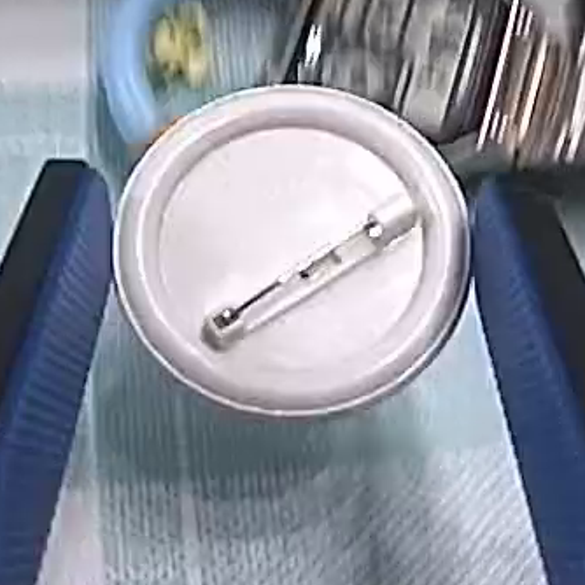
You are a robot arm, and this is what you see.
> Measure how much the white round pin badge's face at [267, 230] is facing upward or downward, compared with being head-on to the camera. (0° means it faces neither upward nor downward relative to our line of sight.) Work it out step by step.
Normal (right, down, forward): (0.01, -0.27, -0.96)
Result: Upward by 19°
